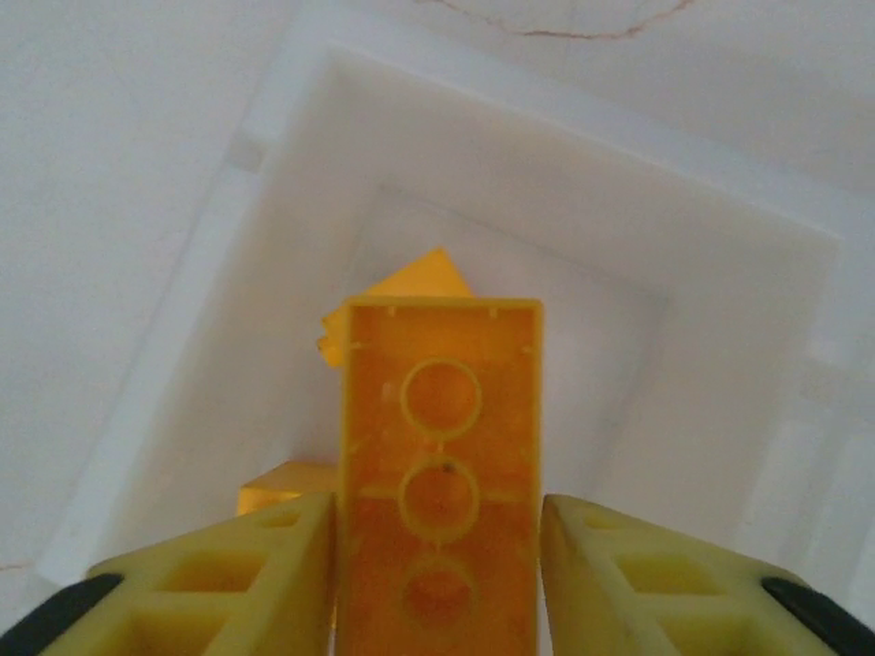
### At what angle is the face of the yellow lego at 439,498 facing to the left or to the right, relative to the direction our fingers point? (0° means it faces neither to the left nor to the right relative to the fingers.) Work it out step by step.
Normal (right, down, forward): [0.03, -0.06, -1.00]
Fingers: [0.01, -0.45, 0.89]
Result: to the right by 2 degrees

